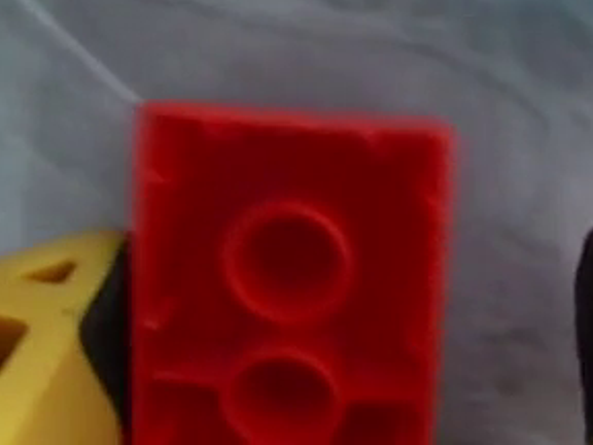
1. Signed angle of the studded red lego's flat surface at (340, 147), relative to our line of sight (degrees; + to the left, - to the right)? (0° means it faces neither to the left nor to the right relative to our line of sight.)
2
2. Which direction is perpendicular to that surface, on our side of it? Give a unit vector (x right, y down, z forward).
x=-0.08, y=0.20, z=-0.98
